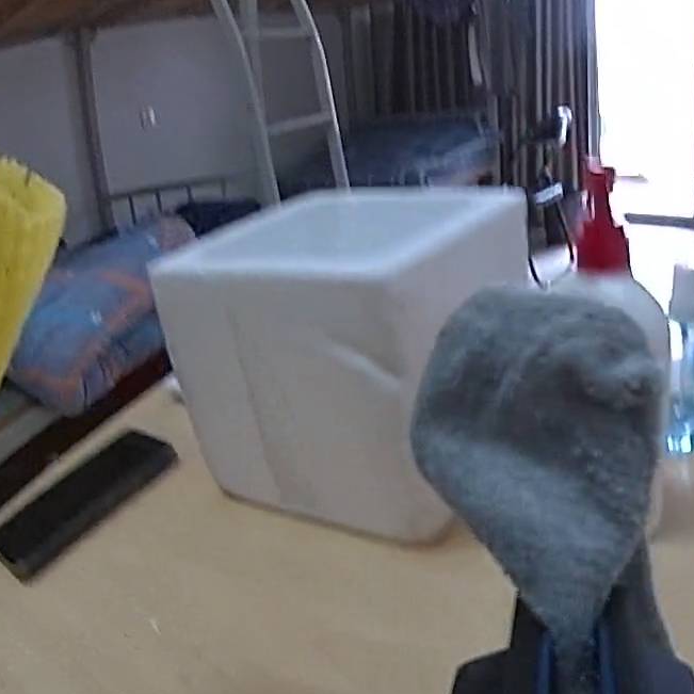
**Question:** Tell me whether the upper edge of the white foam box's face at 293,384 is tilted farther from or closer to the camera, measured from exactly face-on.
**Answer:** closer to the camera

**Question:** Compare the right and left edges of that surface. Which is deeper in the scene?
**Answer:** the left edge

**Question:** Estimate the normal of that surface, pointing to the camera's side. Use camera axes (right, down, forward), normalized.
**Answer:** (-0.56, 0.42, -0.72)

